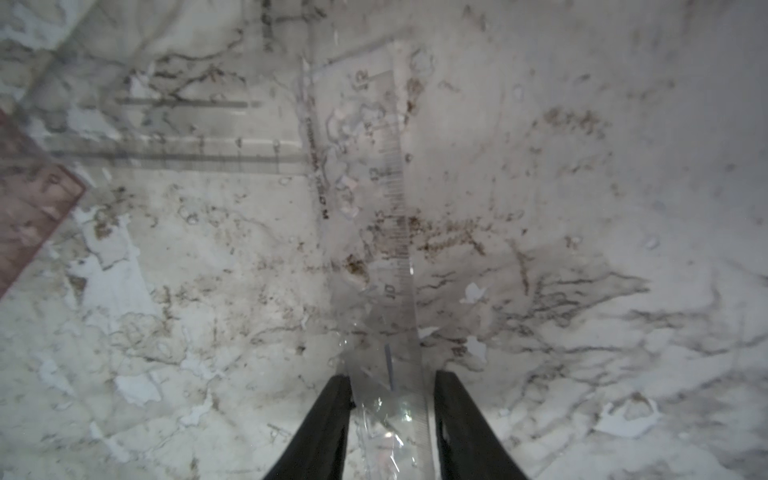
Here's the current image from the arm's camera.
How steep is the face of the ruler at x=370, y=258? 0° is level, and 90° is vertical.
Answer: 0°.
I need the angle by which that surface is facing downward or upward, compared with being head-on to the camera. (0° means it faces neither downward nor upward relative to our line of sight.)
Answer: 19° down.
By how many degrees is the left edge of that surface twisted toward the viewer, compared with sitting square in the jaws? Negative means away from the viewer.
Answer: 2
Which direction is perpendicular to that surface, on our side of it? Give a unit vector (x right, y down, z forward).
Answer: (0.02, 0.26, -0.97)
